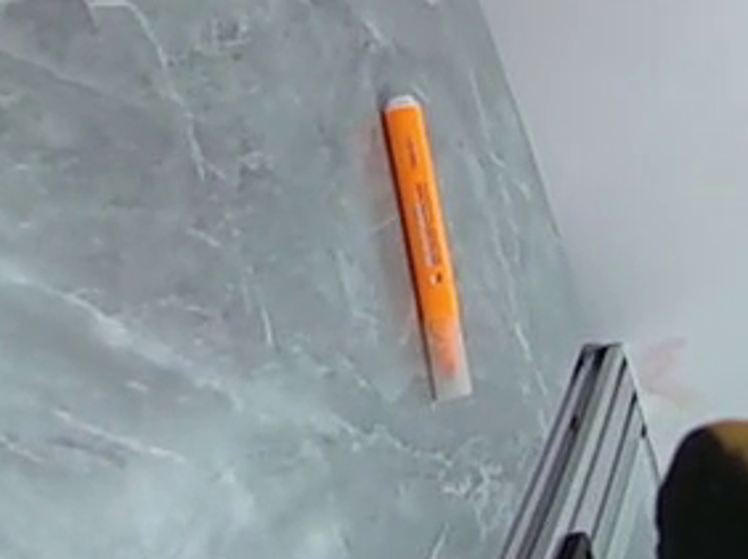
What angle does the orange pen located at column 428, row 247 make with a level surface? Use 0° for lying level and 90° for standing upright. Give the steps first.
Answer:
Ends: lower column 453, row 397; upper column 399, row 95
Axis, upper to lower (right, down, forward): x=0.17, y=0.98, z=-0.11
Up: x=0.89, y=-0.20, z=-0.42
Result: 0 degrees
